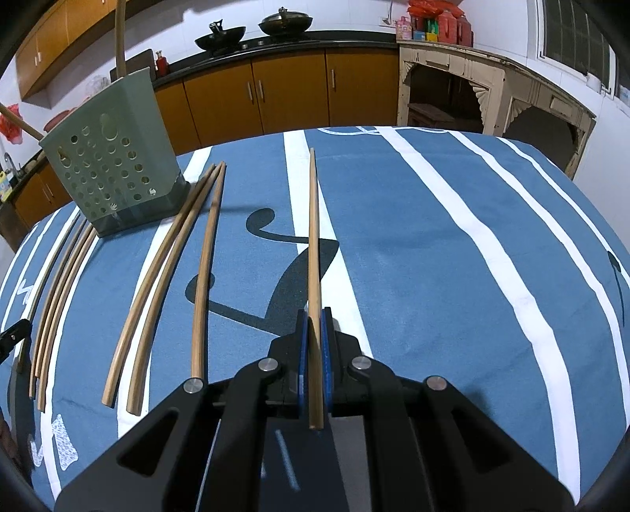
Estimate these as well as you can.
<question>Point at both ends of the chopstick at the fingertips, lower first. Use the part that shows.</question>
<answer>(316, 429) and (313, 148)</answer>
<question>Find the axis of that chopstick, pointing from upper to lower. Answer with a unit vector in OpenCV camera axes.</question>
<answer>x=0.01, y=0.74, z=-0.68</answer>
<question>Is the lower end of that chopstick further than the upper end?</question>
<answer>no</answer>
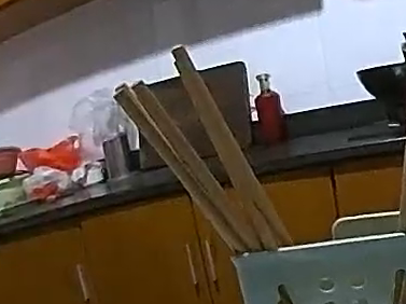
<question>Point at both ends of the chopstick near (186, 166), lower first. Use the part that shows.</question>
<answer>(248, 251) and (126, 81)</answer>
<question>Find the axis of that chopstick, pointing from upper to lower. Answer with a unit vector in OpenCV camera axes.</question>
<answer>x=0.56, y=0.79, z=0.25</answer>
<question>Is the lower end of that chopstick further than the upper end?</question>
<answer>yes</answer>
